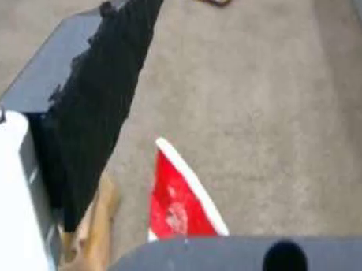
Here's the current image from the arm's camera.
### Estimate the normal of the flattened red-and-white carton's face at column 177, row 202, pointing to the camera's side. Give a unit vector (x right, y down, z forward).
[-0.78, 0.00, -0.63]

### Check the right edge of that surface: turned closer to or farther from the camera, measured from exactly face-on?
closer

